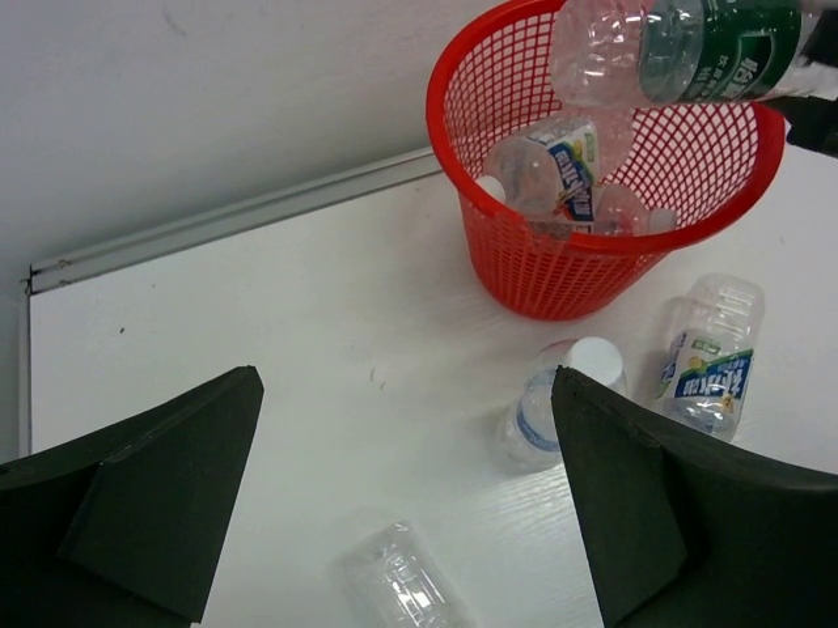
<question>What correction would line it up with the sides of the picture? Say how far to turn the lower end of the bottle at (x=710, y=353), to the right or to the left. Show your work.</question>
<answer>Ends: lower (x=687, y=427); upper (x=733, y=276)
Result: turn it to the right by 17 degrees</answer>
